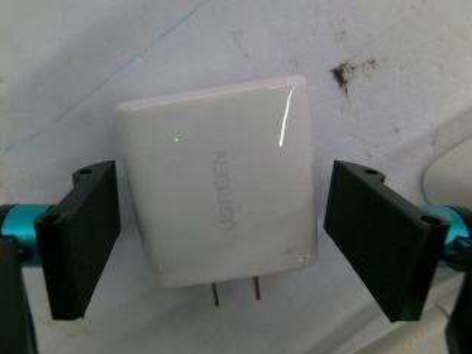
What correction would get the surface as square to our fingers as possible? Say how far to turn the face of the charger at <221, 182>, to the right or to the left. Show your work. Normal (right, down, forward): x=0.13, y=0.22, z=-0.97
Fingers: x=-0.12, y=-0.29, z=0.95
Result: Turn it left by 1 deg
